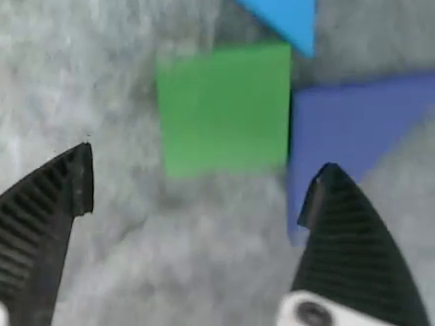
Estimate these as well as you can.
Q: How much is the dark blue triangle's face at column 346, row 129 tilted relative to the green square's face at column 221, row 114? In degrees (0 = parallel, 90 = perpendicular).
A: 2°
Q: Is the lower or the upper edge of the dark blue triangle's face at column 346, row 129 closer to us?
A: upper
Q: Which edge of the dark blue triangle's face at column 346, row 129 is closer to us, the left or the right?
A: left
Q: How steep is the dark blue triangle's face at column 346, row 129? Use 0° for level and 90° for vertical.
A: 1°
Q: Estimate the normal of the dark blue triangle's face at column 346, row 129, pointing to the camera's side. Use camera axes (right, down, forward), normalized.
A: x=0.21, y=0.51, z=-0.83
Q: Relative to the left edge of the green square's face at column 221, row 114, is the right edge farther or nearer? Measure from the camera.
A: farther
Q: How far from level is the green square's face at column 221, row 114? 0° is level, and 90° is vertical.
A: 2°
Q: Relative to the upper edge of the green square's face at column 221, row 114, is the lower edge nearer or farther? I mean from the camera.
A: farther
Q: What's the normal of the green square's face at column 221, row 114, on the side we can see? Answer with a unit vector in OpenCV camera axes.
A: x=0.18, y=0.52, z=-0.84
